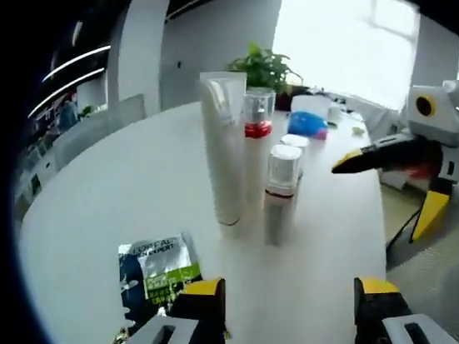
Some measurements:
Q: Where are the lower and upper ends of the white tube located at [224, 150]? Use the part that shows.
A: [232, 231] and [225, 70]
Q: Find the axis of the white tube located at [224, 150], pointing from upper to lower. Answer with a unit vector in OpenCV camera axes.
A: (0.07, 0.87, 0.49)
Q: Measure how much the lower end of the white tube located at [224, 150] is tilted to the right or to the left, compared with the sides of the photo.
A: right by 3 deg
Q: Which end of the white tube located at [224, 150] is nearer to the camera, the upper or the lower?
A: upper
